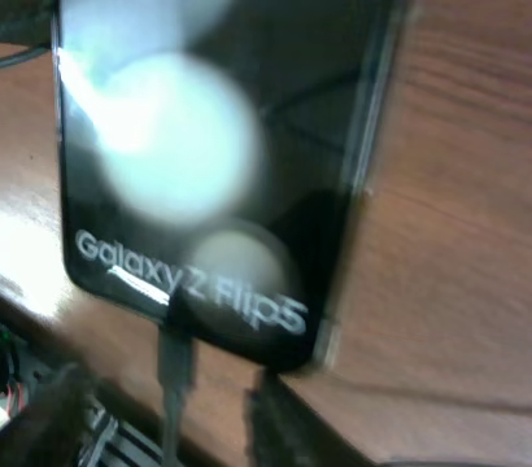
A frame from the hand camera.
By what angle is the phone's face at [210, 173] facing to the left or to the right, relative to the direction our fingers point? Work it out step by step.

Normal (right, down, forward): x=-0.34, y=0.30, z=-0.89
Fingers: x=-0.19, y=-0.42, z=0.89
Result: 31° left

